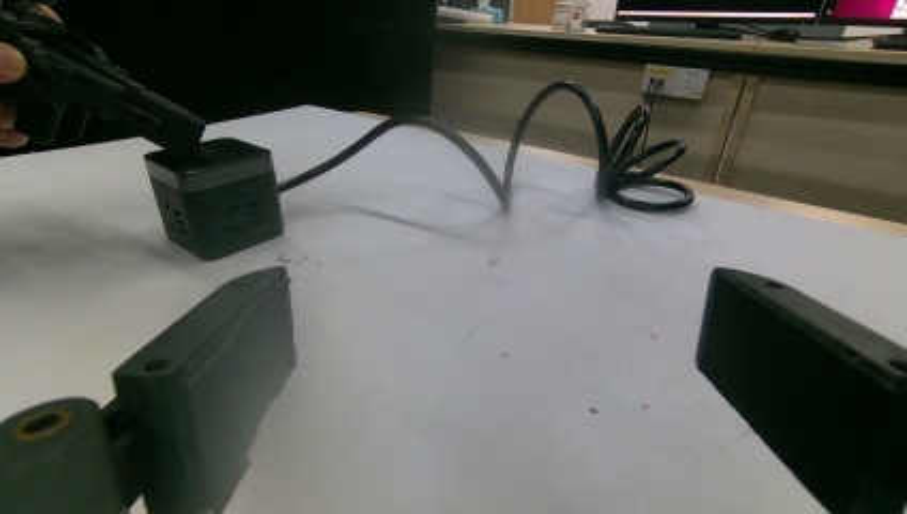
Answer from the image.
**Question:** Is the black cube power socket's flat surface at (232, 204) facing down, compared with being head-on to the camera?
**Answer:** Yes

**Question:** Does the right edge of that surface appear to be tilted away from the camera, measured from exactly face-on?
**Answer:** Yes

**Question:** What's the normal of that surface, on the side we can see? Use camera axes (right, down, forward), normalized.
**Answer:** x=0.73, y=0.31, z=-0.61

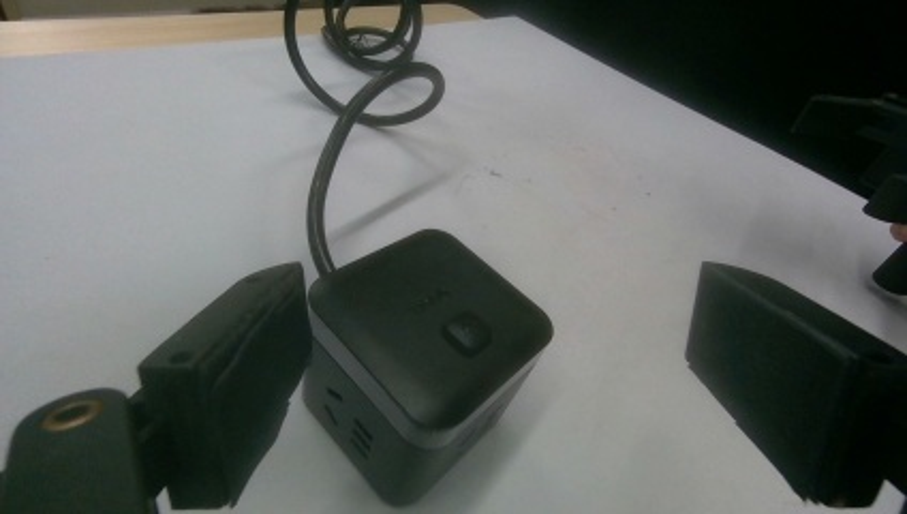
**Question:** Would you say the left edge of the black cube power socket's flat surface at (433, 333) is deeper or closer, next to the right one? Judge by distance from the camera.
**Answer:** Closer

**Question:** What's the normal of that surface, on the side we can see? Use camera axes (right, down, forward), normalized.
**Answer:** x=0.25, y=-0.70, z=-0.67

